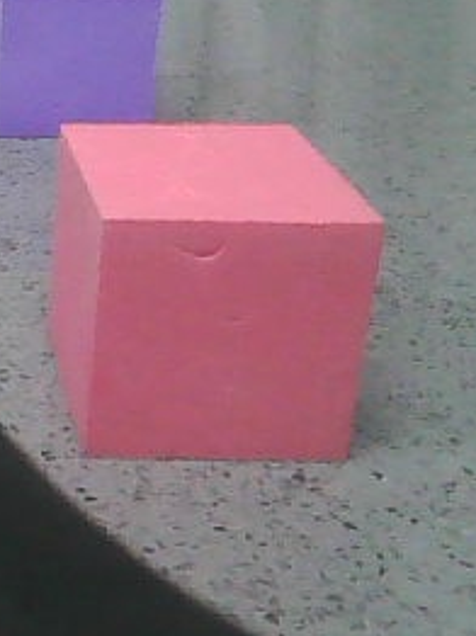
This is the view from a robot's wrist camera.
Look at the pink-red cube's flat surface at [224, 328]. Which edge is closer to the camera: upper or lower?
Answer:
the upper edge
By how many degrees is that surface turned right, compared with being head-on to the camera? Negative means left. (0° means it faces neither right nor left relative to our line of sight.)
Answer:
16
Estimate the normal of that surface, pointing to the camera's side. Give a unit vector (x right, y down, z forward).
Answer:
[0.24, 0.49, -0.84]
